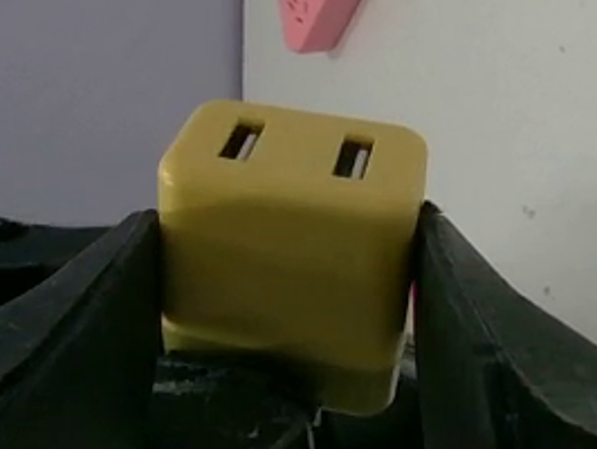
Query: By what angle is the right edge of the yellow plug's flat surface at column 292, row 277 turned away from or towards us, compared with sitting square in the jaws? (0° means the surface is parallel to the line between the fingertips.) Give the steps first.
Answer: Normal (right, down, forward): x=-0.21, y=0.46, z=-0.86
Line between the fingertips: x=1.00, y=0.00, z=-0.03
Result: 10 deg towards
